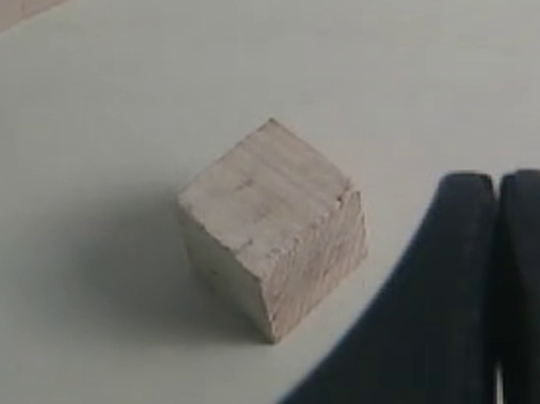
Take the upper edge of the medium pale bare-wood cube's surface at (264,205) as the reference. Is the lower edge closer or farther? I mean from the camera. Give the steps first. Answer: Normal (right, down, forward): [-0.12, -0.56, -0.82]
Result: Closer
